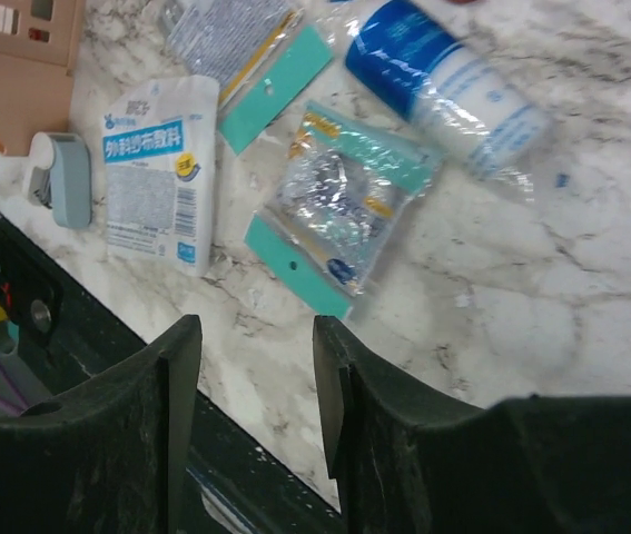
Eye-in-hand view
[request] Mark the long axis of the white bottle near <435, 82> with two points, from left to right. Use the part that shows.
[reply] <345, 10> and <524, 156>
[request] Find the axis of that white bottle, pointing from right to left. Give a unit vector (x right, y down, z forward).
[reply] x=-0.66, y=-0.72, z=0.21
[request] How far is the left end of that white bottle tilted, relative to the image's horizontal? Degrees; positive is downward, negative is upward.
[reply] -39
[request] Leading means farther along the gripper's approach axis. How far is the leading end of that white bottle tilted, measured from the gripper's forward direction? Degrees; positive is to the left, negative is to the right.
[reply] 41
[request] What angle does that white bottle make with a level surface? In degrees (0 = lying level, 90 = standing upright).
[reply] 0°
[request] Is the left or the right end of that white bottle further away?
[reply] left
